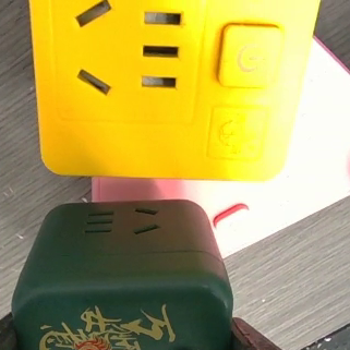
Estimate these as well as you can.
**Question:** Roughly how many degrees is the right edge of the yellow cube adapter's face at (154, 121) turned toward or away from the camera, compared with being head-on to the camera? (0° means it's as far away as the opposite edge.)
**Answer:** 4 deg away.

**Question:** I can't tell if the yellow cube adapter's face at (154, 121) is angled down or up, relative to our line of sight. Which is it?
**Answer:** Down.

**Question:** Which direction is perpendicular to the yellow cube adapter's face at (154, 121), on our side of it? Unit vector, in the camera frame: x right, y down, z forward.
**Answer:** x=0.11, y=0.44, z=-0.89

